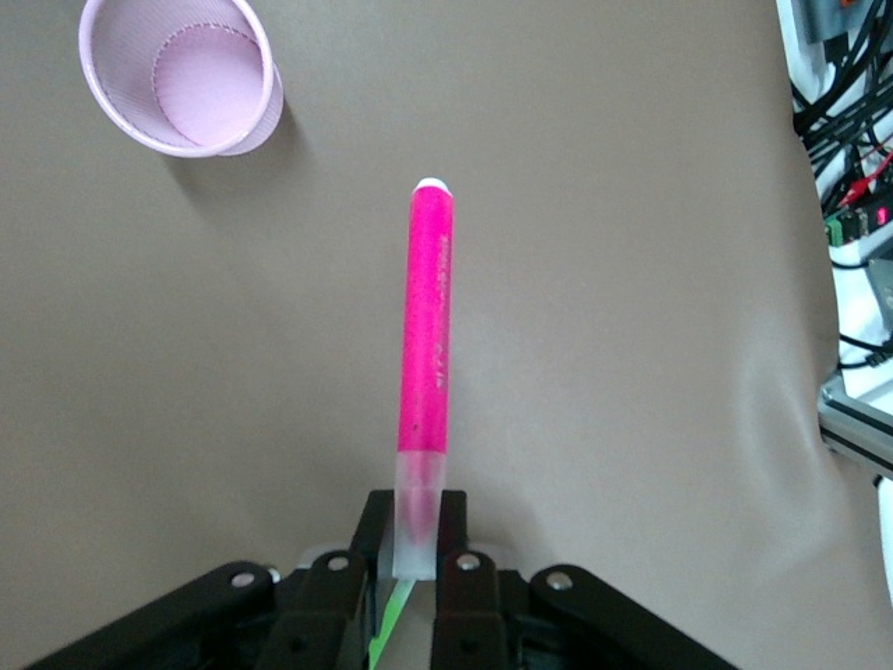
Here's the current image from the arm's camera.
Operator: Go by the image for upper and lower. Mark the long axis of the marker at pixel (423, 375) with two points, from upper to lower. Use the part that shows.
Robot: (430, 178) and (415, 579)
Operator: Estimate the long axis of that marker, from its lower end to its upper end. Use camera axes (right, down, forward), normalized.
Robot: (0.03, -0.98, 0.17)
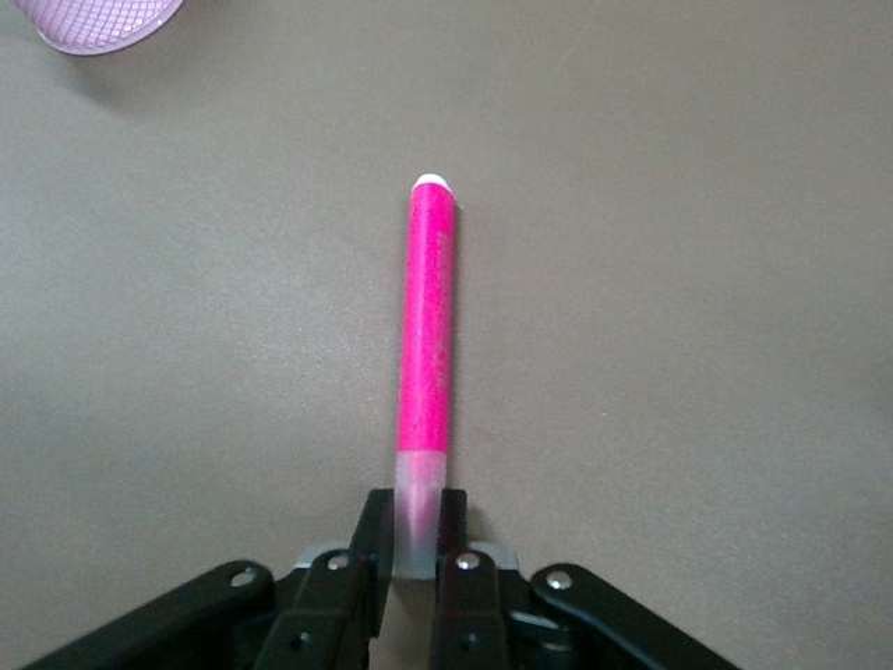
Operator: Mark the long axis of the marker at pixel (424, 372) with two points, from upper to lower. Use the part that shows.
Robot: (432, 175) and (415, 578)
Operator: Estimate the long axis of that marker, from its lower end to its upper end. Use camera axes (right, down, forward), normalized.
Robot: (0.03, -0.96, 0.29)
